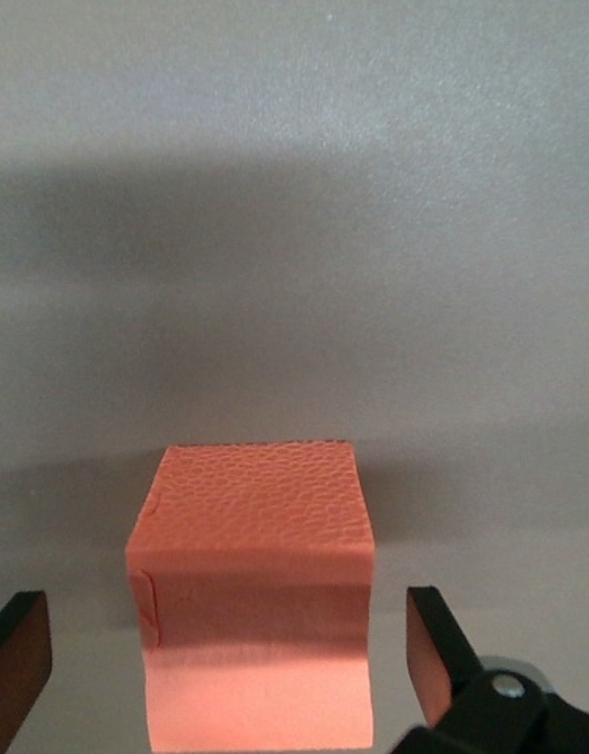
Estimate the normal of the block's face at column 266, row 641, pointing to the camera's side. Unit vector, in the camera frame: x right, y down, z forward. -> [0.02, 0.29, -0.96]
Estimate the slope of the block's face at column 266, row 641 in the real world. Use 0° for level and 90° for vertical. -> 1 degree
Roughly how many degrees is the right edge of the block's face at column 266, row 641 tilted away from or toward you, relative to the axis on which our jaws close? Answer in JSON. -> {"direction": "toward", "degrees": 2}
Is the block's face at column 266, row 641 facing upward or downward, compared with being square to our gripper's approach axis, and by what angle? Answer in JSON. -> {"direction": "down", "degrees": 11}
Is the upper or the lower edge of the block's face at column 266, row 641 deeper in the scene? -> Lower
